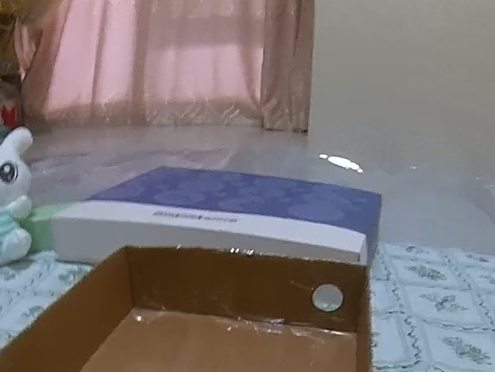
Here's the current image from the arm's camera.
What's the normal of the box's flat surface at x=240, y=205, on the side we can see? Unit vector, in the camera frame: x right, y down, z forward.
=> (0.02, -0.97, -0.24)
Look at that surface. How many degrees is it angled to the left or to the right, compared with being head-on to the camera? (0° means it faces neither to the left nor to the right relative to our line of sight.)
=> 3 deg to the right
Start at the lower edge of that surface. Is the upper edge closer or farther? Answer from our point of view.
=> Farther
